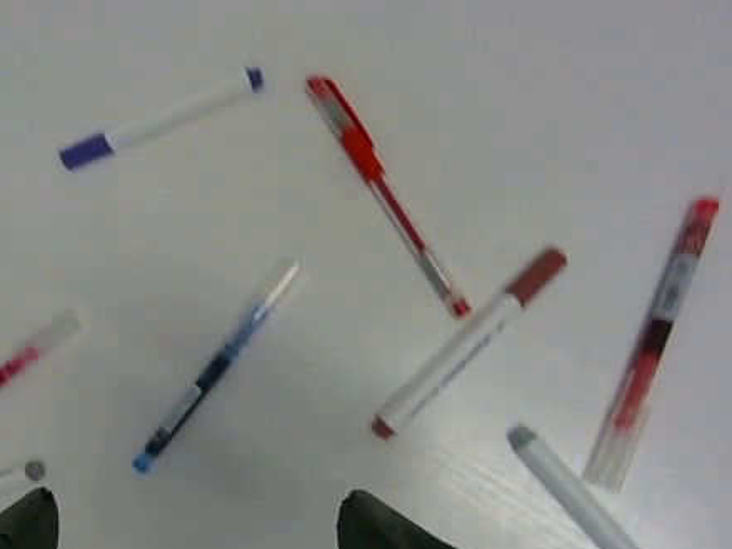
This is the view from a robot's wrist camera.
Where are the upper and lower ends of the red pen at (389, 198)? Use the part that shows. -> (313, 73) and (460, 318)
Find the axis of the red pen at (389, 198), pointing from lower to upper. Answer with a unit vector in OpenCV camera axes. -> x=-0.50, y=-0.85, z=0.18
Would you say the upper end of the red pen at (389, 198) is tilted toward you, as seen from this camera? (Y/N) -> N
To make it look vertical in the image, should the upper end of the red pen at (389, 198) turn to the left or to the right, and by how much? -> Turn it right by 31 deg.
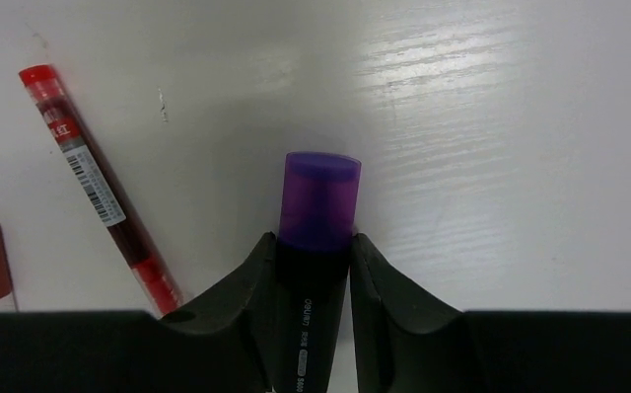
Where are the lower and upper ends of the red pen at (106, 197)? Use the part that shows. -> (172, 310) and (31, 67)
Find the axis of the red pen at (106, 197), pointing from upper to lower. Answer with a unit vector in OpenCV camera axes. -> x=0.36, y=0.88, z=0.31
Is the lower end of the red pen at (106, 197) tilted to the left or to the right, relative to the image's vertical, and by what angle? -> Right by 30 deg.
